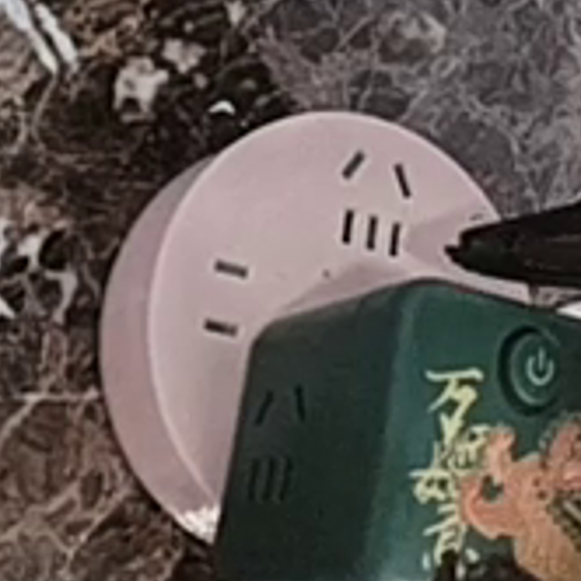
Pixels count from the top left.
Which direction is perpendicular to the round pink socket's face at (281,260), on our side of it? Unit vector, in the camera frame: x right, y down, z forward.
(0.48, -0.20, -0.85)
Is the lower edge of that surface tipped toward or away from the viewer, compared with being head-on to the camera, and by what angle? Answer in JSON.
{"direction": "toward", "degrees": 15}
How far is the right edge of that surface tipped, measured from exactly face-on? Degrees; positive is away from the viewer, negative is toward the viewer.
29
